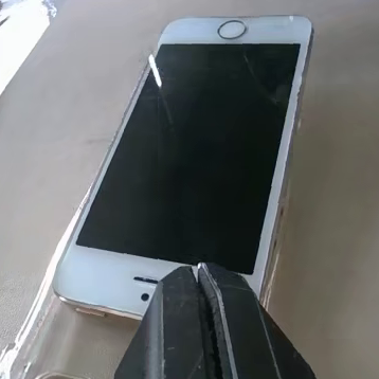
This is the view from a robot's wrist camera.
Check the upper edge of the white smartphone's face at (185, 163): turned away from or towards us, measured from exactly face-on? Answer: away
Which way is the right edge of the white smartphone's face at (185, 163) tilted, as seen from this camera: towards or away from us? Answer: towards
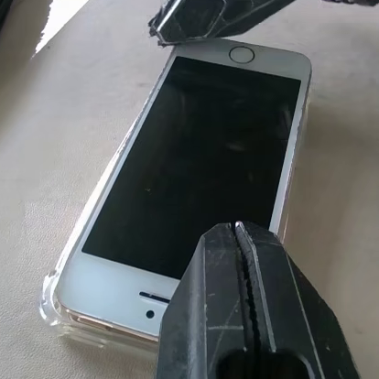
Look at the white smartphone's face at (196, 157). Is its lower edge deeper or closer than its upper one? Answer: closer
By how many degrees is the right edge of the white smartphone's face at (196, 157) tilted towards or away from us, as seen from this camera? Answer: 0°
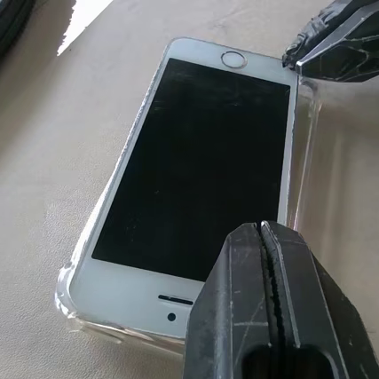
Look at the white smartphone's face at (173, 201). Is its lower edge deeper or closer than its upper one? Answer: closer
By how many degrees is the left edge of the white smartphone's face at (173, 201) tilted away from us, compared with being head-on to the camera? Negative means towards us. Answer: 0
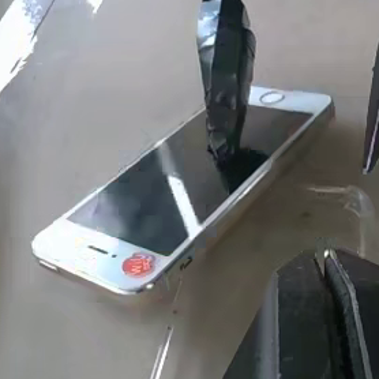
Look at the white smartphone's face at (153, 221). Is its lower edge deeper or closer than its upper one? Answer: closer
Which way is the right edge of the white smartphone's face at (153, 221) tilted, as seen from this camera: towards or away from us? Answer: towards
